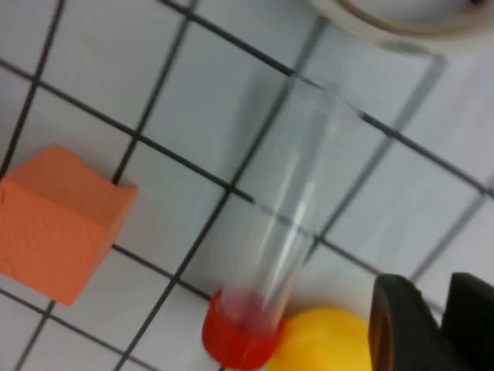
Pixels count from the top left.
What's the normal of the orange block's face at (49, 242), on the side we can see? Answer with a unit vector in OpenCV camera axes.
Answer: x=-0.04, y=0.33, z=-0.94
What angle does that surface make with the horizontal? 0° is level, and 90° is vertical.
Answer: 4 degrees
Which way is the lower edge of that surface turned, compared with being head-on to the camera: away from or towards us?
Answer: Away
